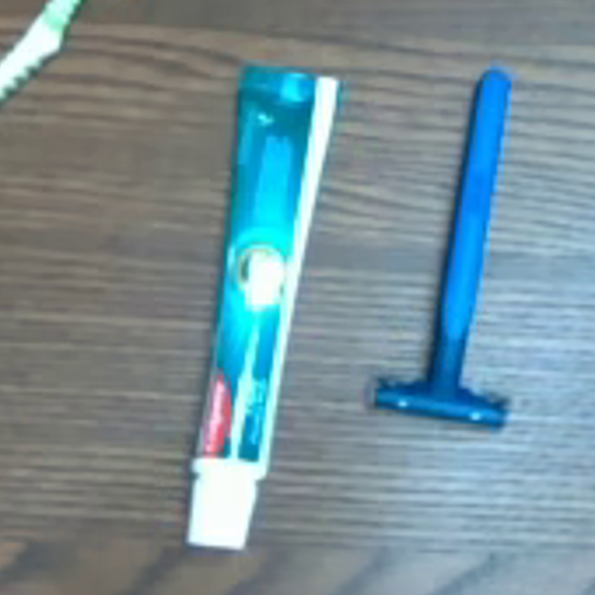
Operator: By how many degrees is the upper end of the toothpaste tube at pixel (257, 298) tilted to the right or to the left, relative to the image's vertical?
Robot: 10 degrees to the right.
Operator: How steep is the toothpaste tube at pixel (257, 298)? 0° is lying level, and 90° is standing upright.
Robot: 1 degree.
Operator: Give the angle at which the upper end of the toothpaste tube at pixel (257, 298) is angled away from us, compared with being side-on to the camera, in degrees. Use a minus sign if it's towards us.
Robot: 8
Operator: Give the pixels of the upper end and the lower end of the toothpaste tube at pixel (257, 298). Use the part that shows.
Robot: (296, 71) and (215, 546)
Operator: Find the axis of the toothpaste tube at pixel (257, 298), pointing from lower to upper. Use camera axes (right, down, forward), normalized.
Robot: x=0.14, y=-0.98, z=0.14
